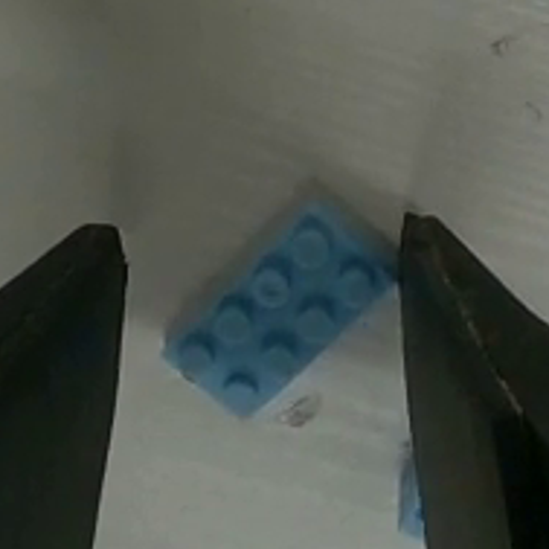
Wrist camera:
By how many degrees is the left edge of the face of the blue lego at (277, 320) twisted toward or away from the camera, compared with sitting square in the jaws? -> 11 degrees away
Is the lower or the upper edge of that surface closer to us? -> Upper
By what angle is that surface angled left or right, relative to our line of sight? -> 14 degrees left
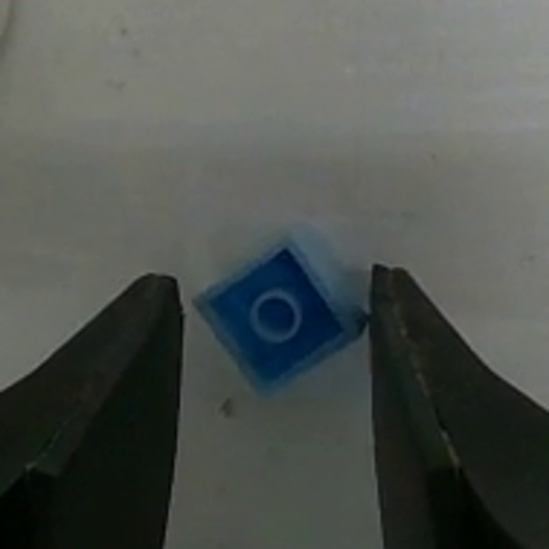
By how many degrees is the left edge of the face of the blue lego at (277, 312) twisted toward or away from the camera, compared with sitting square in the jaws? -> 10 degrees away
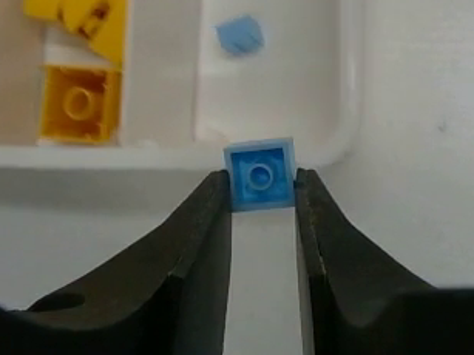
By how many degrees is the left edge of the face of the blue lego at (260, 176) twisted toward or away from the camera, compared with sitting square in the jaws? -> 4 degrees toward
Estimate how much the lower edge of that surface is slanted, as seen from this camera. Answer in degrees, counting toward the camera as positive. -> 3
